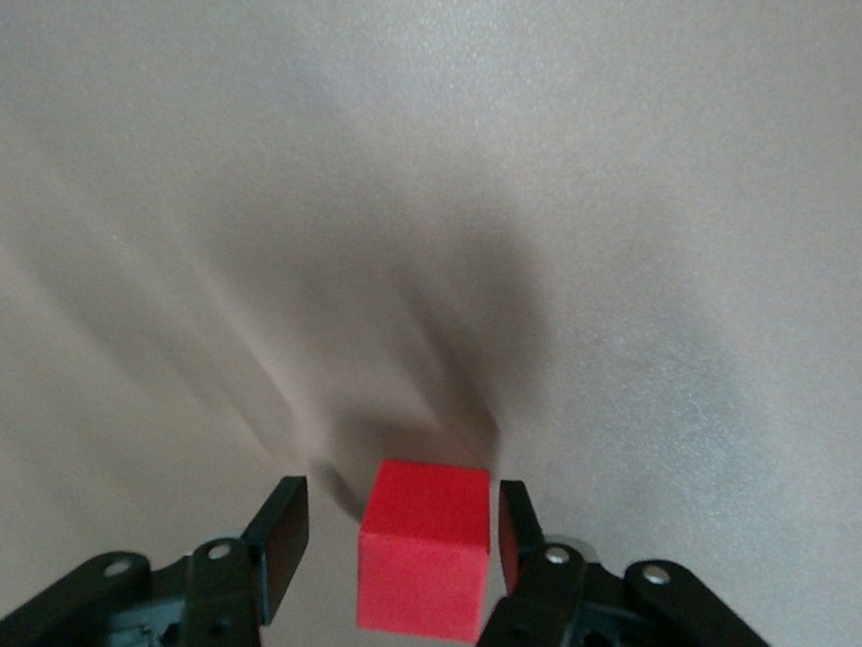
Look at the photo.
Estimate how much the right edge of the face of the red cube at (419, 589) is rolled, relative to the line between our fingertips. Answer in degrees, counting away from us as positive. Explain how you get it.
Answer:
Normal (right, down, forward): [-0.11, 0.21, -0.97]
Line between the fingertips: [1.00, -0.02, -0.01]
Result: -6
